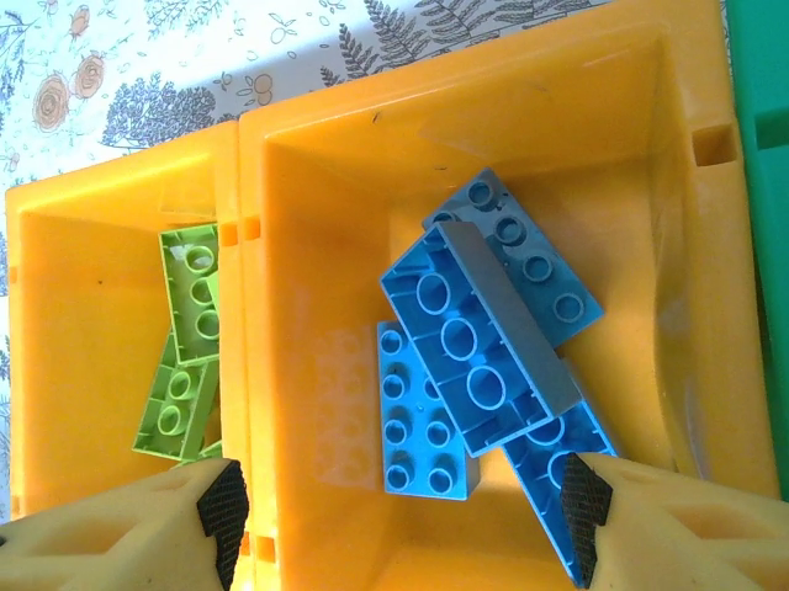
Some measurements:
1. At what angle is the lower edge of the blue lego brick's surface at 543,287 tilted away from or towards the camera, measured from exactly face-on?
Towards the camera by 3°
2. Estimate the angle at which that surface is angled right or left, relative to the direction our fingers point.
Left by 26°
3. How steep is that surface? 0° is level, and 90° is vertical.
2°
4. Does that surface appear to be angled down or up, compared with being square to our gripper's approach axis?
Up
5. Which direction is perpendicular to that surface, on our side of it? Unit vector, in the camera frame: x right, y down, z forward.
x=-0.41, y=-0.04, z=-0.91
